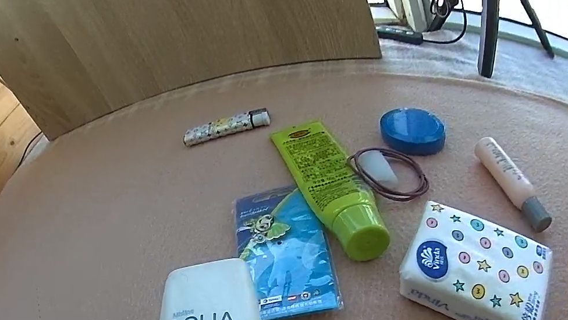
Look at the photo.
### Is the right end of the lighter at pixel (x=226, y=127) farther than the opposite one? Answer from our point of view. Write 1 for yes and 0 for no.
0

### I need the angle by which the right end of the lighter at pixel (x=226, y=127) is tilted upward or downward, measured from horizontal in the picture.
up by 16°

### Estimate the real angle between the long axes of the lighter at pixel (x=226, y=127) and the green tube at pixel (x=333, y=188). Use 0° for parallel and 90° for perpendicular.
76°

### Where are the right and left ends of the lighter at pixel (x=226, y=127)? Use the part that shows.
(x=269, y=115) and (x=182, y=140)

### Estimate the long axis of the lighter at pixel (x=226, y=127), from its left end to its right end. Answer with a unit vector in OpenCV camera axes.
[0.96, -0.22, -0.17]

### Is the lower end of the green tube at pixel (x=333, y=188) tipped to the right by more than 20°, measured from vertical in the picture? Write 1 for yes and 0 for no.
1

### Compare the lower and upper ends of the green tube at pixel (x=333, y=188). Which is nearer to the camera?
lower

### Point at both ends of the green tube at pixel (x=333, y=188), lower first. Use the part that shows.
(x=372, y=259) and (x=289, y=121)

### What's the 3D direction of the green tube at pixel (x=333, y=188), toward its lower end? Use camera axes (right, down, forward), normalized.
[0.21, 0.44, -0.87]

